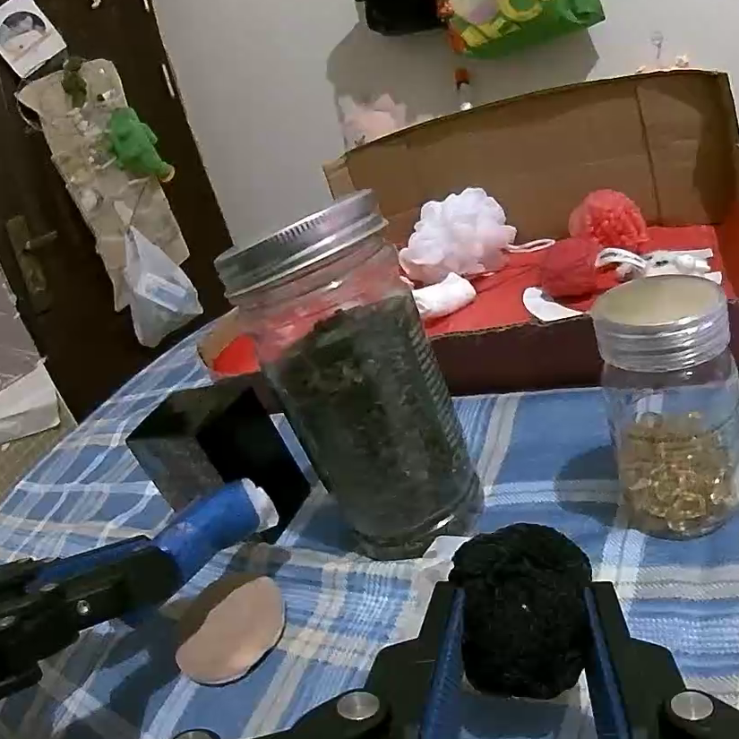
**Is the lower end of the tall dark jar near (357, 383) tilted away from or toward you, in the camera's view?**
Away.

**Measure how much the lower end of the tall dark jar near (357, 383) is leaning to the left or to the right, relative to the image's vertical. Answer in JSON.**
{"direction": "right", "degrees": 22}

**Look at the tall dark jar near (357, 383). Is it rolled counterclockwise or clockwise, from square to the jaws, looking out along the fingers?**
CCW.

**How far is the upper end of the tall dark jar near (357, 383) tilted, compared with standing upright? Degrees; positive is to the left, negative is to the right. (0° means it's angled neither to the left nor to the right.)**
-2

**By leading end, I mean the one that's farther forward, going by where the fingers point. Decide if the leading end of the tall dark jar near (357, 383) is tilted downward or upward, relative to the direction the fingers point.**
Down.

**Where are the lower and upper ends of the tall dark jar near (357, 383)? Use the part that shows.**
(430, 549) and (293, 215)

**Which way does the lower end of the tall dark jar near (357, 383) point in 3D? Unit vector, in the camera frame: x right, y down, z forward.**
(0.35, 0.87, 0.36)

